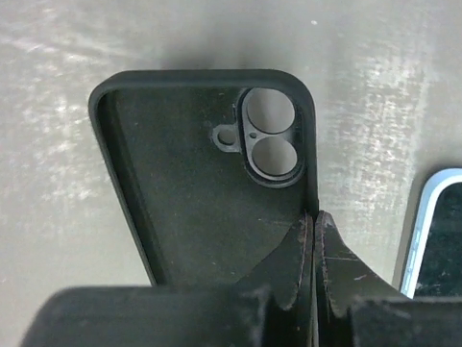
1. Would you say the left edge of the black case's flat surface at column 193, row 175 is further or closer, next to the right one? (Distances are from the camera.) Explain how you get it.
Normal (right, down, forward): [-0.24, 0.44, -0.86]
Result: further
